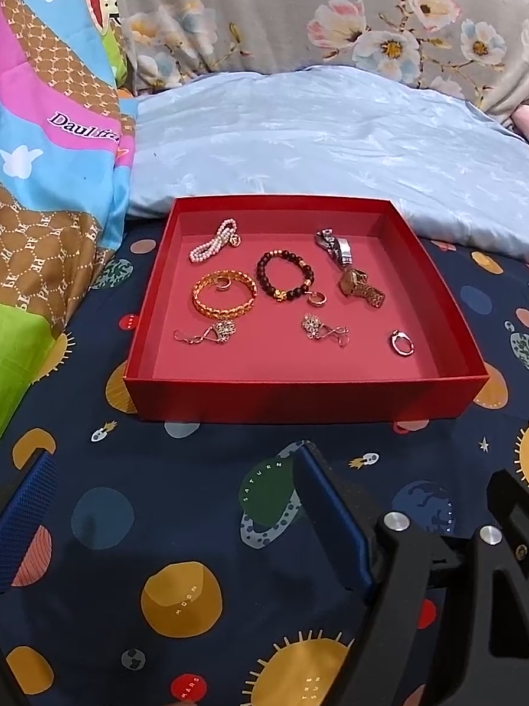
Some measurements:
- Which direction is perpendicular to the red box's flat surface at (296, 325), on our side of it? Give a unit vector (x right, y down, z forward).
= x=0.05, y=-0.63, z=-0.78
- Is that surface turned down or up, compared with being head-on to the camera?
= up
